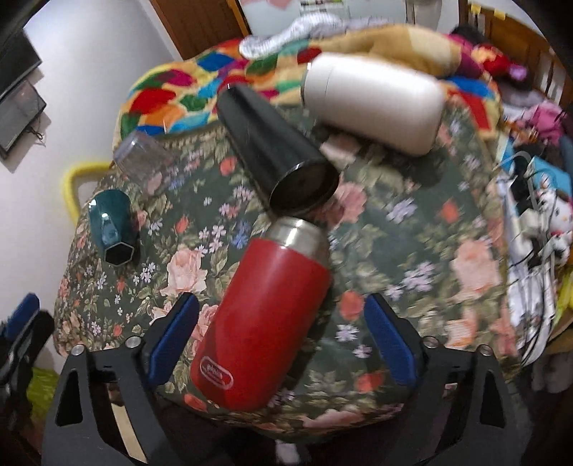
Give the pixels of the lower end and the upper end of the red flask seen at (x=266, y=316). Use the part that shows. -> (x=221, y=406) and (x=308, y=222)
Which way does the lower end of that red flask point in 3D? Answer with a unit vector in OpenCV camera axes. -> x=-0.40, y=0.86, z=-0.30
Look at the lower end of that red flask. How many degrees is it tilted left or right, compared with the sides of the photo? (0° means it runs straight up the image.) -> 25° left
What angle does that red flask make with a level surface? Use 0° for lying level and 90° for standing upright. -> 0°
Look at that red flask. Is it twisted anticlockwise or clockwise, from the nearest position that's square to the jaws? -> Clockwise
